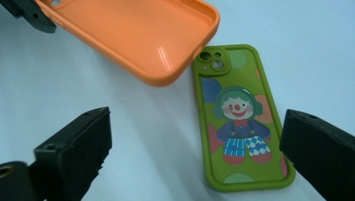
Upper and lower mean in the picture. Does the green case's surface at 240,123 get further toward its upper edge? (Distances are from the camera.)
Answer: yes
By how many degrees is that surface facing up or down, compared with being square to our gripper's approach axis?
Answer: up by 42°
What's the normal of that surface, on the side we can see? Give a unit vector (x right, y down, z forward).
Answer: (-0.04, -0.42, -0.91)
